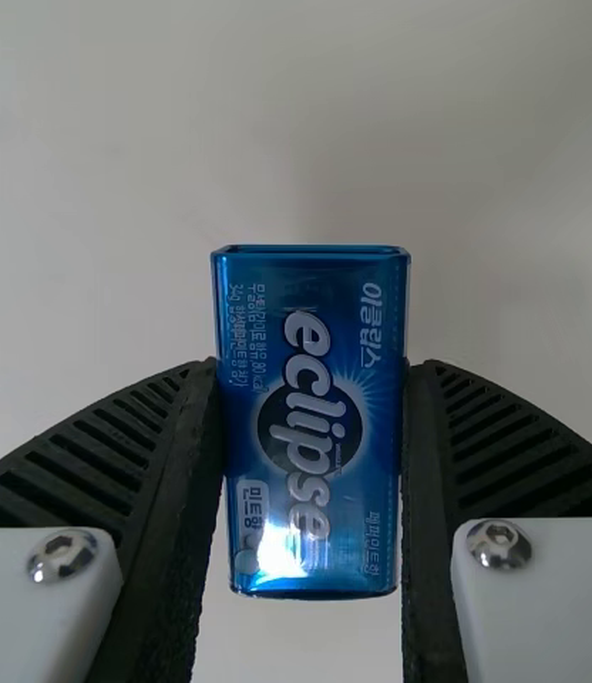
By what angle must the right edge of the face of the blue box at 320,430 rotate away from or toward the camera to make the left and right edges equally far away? Turn it away from the camera by 4 degrees.
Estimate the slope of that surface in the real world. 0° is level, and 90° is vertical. 3 degrees.
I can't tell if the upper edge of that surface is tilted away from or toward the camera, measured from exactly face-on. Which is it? Toward the camera.
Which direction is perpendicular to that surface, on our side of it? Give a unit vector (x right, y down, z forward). x=-0.12, y=0.21, z=-0.97
